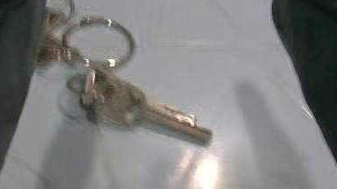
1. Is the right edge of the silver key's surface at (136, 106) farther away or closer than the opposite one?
farther away
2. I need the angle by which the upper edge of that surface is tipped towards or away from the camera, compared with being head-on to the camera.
away from the camera by 38 deg
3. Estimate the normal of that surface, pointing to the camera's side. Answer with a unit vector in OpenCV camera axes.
(0.23, -0.64, -0.74)
